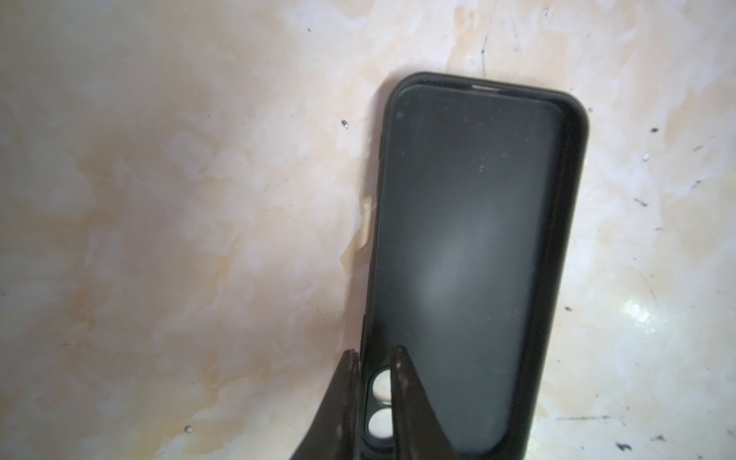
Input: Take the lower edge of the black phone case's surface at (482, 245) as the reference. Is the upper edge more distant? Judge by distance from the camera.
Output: No
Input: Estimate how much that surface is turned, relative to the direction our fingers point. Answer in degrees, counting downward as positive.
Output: -18
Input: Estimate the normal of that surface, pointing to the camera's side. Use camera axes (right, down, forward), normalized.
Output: [0.04, 0.19, -0.98]
